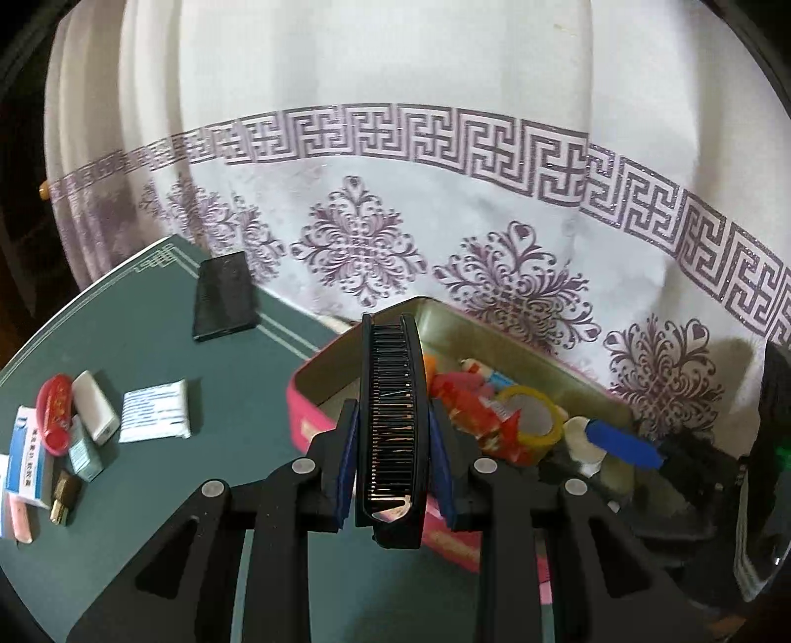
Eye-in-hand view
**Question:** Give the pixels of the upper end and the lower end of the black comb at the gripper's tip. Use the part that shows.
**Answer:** x=394, y=314 and x=392, y=548

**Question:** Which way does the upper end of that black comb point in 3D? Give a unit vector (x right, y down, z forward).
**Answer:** (0.00, -0.76, 0.65)

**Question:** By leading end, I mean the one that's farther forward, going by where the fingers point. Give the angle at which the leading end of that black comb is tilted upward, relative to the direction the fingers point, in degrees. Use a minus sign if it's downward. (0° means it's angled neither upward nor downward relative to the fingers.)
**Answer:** 36

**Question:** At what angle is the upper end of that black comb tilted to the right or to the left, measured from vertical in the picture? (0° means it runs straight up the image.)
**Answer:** 0 degrees

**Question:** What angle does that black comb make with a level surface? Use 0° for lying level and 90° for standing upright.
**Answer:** 7 degrees

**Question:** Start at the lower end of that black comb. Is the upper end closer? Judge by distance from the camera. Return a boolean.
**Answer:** False

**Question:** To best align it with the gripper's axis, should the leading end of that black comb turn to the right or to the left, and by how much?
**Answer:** Turn it 1 degree left

